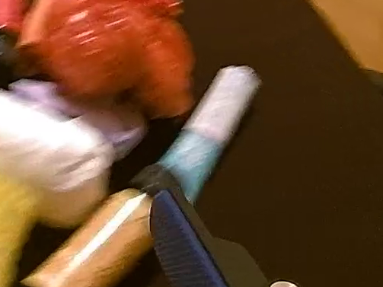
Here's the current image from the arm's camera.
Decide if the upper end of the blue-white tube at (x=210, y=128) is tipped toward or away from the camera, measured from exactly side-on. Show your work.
Ends: upper (x=245, y=65); lower (x=172, y=190)
Axis, lower to upper (right, down, forward): (0.44, -0.70, 0.56)
Result: away
